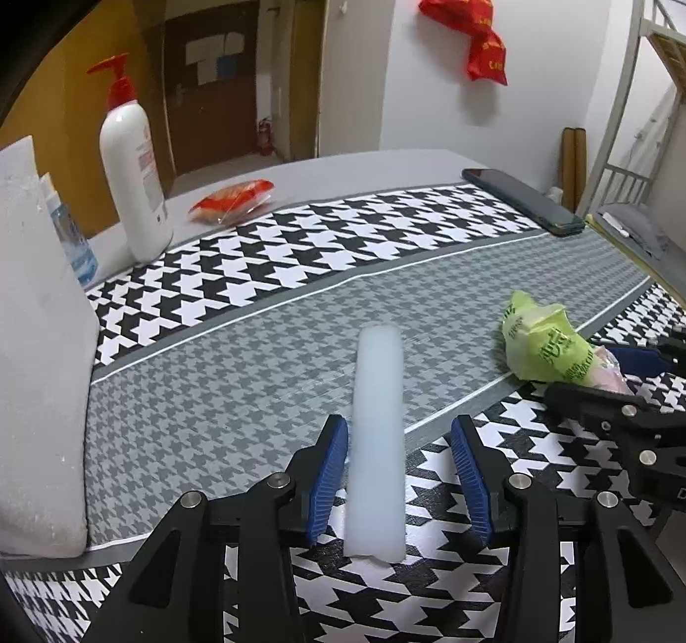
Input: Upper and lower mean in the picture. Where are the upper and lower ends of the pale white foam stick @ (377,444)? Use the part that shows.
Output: (382,325) and (375,562)
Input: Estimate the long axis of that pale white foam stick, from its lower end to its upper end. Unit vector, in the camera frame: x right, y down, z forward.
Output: (0.12, -0.74, 0.67)
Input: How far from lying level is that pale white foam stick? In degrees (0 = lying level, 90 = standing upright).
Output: 1°.
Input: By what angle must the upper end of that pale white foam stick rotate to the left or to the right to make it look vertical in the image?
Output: Turn it left by 2°.
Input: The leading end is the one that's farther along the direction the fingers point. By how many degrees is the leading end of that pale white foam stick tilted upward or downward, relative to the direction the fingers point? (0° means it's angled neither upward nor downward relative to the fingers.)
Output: Up by 36°.
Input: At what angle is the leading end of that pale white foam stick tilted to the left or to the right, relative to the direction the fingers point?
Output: 0°.
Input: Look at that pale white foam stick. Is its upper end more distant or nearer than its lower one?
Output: More distant.
